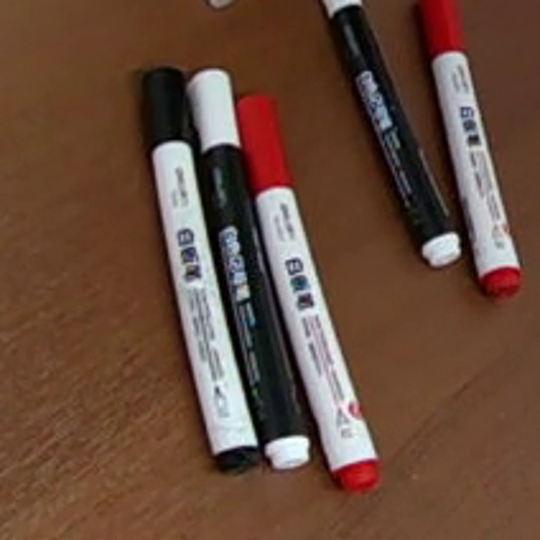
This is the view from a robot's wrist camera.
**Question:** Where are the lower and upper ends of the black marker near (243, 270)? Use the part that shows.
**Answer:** (293, 468) and (208, 69)

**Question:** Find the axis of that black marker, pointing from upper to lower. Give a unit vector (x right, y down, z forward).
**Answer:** [0.20, 0.90, -0.38]

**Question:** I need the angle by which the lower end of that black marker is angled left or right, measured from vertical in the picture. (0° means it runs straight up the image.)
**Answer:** 12° right.

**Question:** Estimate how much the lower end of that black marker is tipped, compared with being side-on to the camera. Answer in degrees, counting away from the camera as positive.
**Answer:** -24

